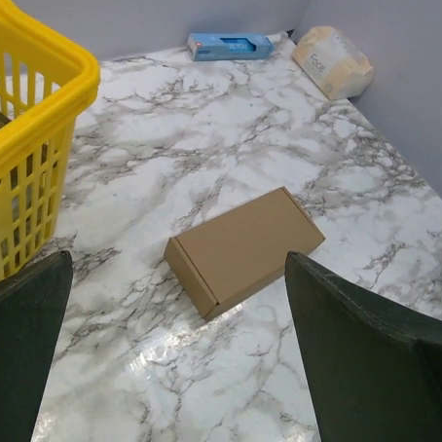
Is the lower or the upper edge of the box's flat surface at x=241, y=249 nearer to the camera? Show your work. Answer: Normal (right, down, forward): [0.31, -0.50, -0.81]
Result: The lower edge.
